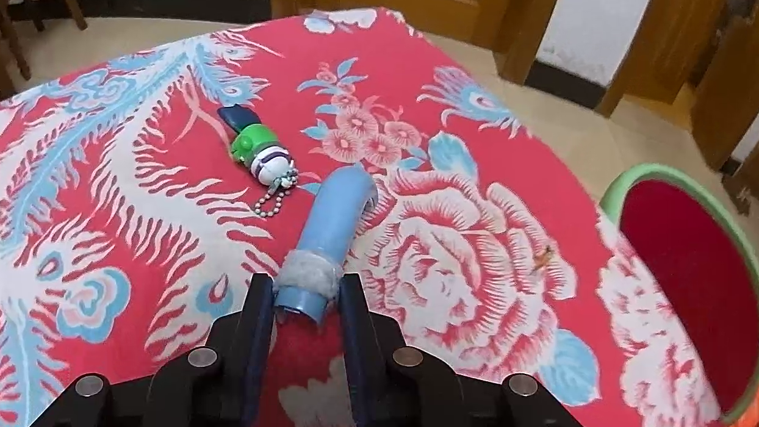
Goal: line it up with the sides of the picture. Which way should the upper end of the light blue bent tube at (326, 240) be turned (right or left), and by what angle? turn it 23 deg left
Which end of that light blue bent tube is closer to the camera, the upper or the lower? lower
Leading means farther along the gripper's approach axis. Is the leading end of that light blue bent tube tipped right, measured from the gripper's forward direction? yes
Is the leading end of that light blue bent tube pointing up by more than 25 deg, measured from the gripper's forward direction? yes
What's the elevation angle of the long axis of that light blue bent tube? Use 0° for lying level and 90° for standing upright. 2 deg
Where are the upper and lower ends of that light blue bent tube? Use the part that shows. (358, 165) and (293, 314)
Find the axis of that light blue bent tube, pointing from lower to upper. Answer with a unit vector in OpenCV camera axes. (0.27, -0.78, 0.57)
